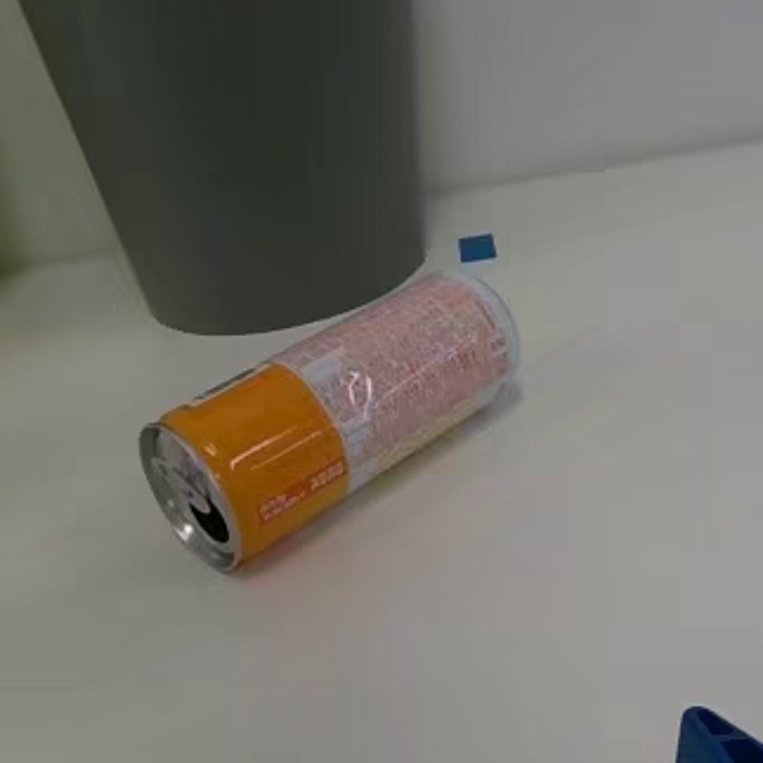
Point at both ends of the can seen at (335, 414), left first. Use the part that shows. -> (166, 518) and (506, 308)
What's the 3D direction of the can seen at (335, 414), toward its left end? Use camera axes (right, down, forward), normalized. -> [-0.72, 0.44, -0.54]
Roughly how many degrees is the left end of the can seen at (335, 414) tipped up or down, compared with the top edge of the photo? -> 32 deg down
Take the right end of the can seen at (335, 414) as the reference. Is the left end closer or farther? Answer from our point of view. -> closer
